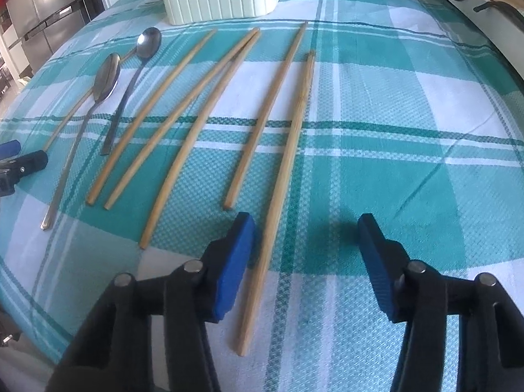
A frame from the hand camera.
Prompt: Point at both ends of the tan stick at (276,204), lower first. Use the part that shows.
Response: (242,356) and (315,51)

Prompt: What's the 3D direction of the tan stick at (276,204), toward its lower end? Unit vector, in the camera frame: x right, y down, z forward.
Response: (-0.25, 0.87, -0.42)

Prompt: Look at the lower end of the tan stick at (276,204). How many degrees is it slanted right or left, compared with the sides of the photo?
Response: 14° left

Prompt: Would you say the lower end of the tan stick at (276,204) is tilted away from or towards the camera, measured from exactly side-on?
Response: towards the camera

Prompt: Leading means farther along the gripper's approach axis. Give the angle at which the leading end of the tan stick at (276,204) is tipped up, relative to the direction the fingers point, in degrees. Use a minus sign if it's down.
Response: 37

